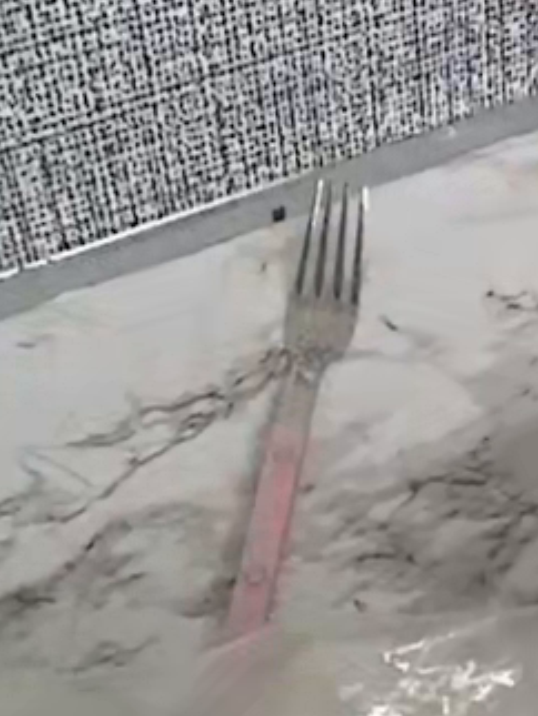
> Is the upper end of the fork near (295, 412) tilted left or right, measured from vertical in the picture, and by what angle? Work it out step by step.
Ends: upper (349, 182); lower (241, 640)
Result: right by 13°
